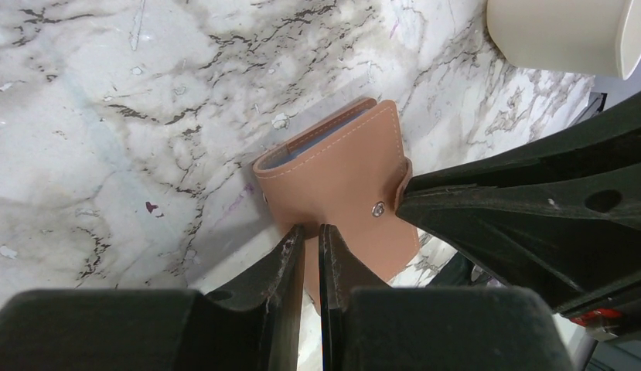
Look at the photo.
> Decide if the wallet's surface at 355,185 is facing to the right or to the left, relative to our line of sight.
to the right
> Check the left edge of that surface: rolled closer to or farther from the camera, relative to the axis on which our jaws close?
closer to the camera
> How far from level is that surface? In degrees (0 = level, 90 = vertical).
9°
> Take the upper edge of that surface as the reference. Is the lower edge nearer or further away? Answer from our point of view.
further away
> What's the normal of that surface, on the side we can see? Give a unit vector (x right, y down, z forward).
x=0.53, y=0.32, z=-0.79
